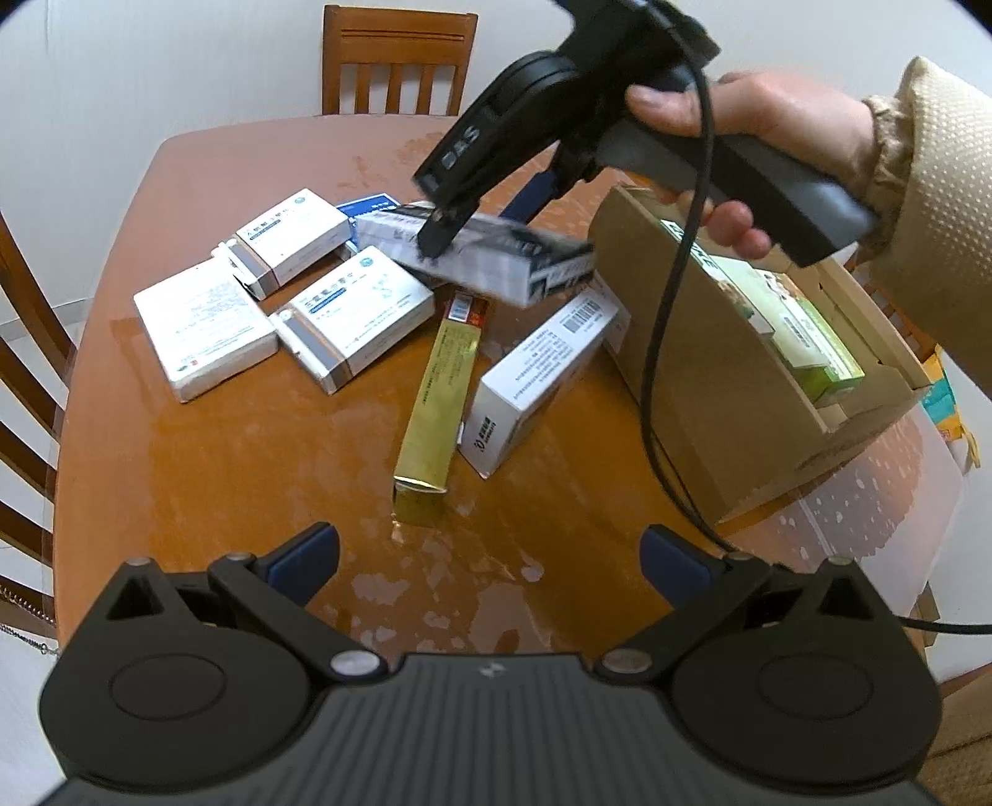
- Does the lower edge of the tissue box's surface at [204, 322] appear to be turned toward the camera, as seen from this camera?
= Yes.
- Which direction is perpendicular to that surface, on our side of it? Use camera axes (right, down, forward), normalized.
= (0.27, -0.60, -0.75)
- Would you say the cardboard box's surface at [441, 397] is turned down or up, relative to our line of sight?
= Up.
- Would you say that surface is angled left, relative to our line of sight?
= No.
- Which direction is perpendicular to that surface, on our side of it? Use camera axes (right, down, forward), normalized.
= (0.24, -0.61, -0.76)
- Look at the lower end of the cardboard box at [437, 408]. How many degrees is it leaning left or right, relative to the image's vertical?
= 16 degrees left.
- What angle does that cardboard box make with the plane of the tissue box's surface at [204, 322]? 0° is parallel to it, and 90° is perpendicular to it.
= 1 degree.
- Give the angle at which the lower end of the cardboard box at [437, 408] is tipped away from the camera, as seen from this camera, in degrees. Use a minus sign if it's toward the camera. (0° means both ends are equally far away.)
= -40
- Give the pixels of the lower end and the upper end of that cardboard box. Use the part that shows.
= [406, 522] and [471, 295]
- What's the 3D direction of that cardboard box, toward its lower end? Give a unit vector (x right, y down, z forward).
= (-0.14, 0.76, -0.63)
